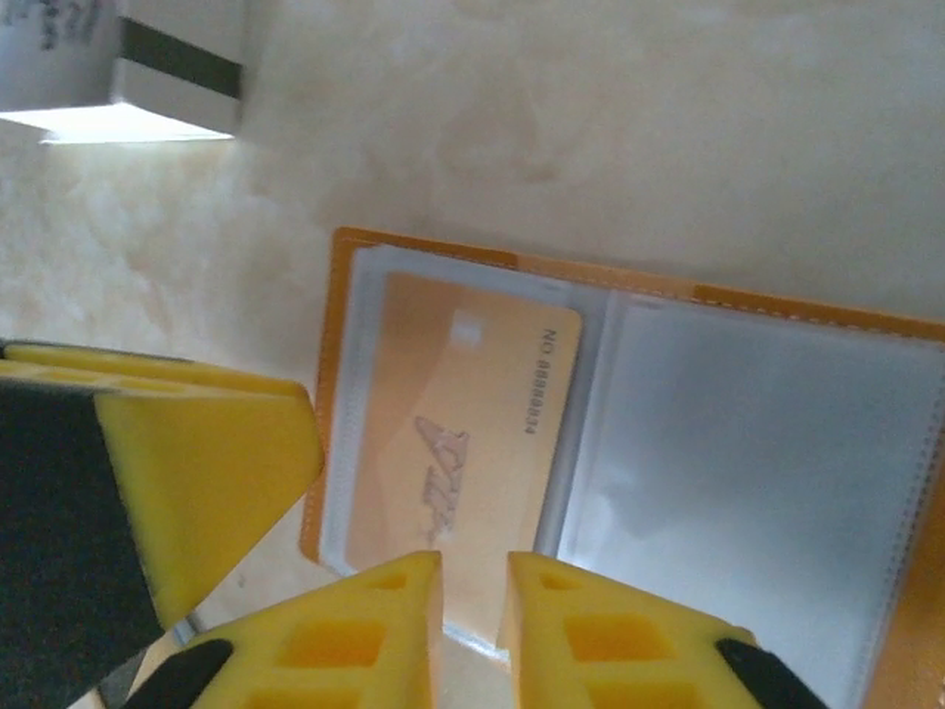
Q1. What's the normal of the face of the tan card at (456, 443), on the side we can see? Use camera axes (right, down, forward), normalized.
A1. x=-0.53, y=0.00, z=-0.85

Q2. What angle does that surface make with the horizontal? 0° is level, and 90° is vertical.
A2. 3 deg

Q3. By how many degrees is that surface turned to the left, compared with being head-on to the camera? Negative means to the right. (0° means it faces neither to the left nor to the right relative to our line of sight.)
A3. 34

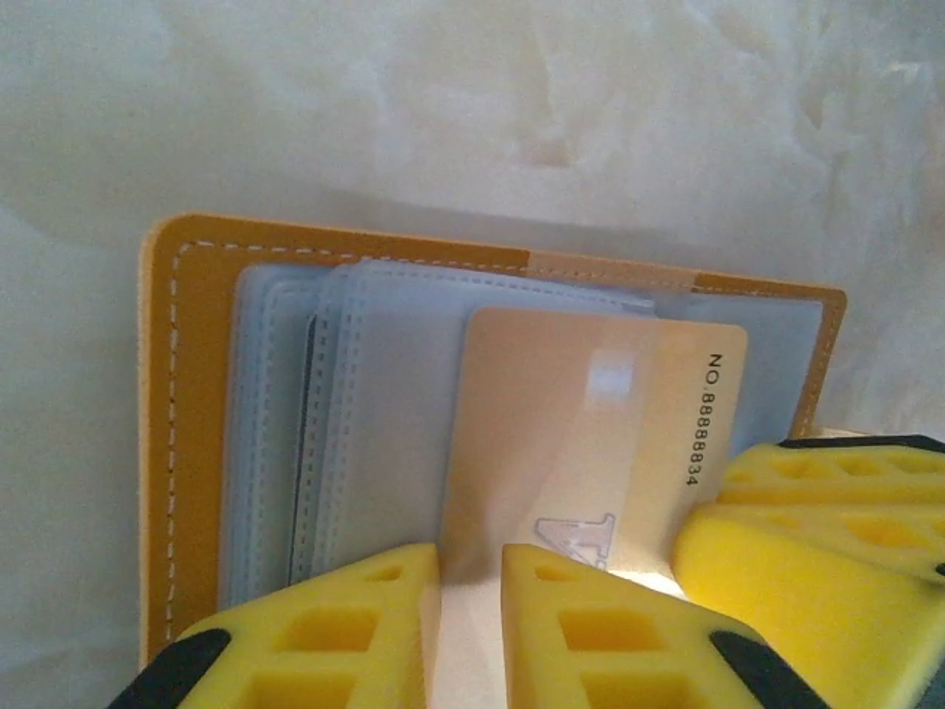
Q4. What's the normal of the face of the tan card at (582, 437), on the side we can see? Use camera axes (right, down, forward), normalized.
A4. x=0.41, y=0.24, z=-0.88

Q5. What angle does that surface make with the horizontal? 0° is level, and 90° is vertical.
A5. 10 deg

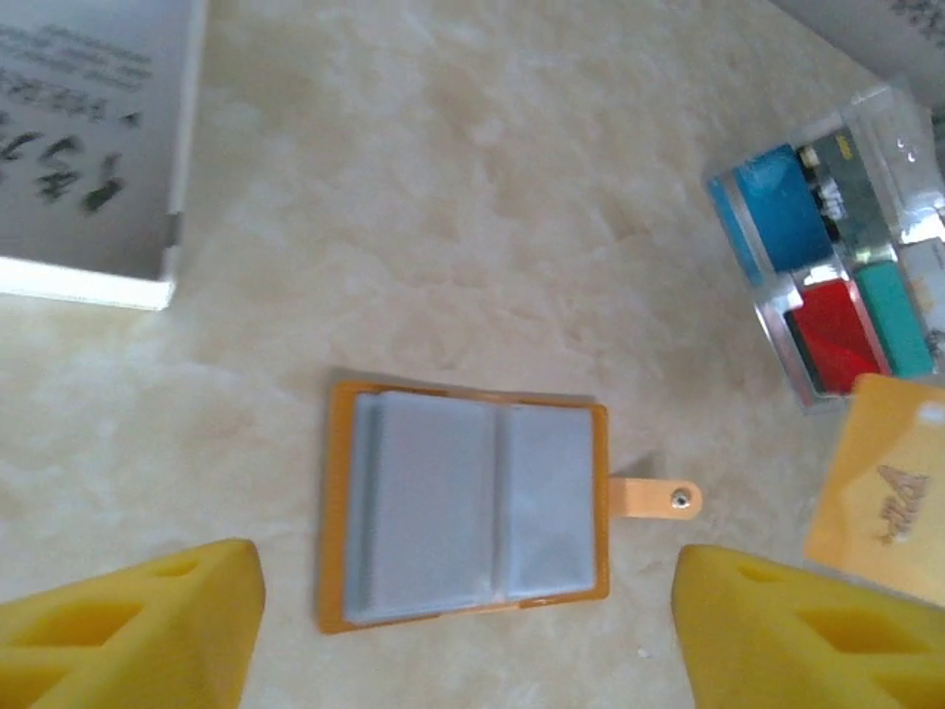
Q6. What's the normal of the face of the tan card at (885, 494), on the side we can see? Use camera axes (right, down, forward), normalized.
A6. x=-0.66, y=-0.21, z=-0.72

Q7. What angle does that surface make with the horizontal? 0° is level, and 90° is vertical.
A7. 73 deg

